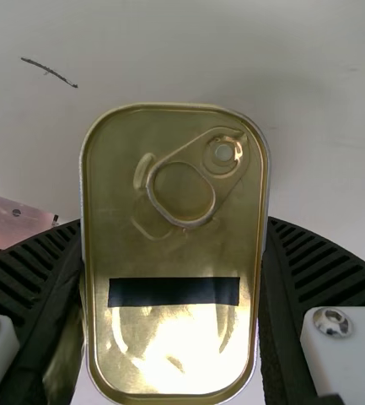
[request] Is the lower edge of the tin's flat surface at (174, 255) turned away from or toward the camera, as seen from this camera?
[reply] away from the camera
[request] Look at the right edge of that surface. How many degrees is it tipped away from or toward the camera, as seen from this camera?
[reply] away from the camera by 1 degree
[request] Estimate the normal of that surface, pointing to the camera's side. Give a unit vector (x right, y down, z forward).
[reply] [0.03, 0.13, -0.99]
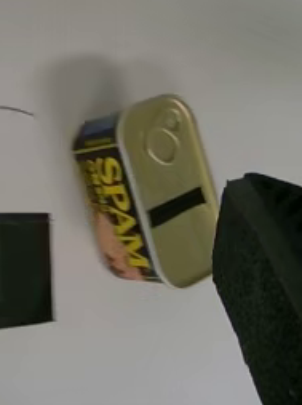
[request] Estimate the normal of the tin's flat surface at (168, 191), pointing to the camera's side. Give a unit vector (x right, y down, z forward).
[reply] [0.57, 0.01, -0.82]
